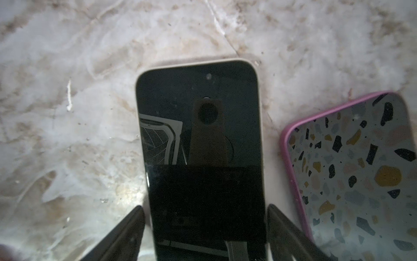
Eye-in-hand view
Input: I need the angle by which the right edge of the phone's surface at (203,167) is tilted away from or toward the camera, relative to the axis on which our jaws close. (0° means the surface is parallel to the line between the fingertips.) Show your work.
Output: Normal (right, down, forward): (-0.02, 0.04, -1.00)
Line between the fingertips: (1.00, 0.00, 0.03)
Result: toward by 3 degrees
